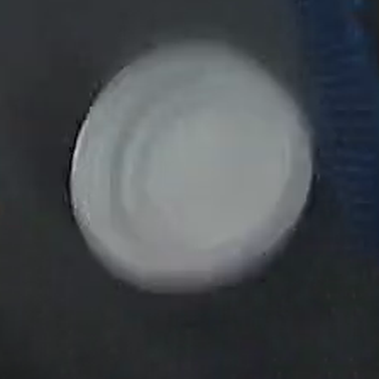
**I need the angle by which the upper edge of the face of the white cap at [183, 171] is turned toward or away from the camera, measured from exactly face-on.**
away by 10°

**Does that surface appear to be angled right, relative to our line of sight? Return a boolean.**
false

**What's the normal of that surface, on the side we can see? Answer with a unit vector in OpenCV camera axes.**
(-0.35, -0.14, -0.92)

